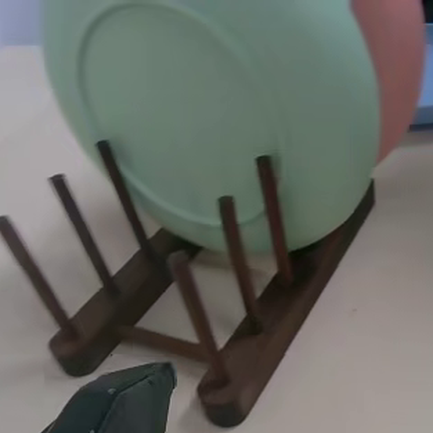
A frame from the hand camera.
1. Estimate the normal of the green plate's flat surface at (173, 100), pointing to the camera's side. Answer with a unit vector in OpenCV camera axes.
[-0.50, 0.56, -0.66]
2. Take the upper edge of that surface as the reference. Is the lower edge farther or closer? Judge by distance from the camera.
farther
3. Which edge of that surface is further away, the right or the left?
left
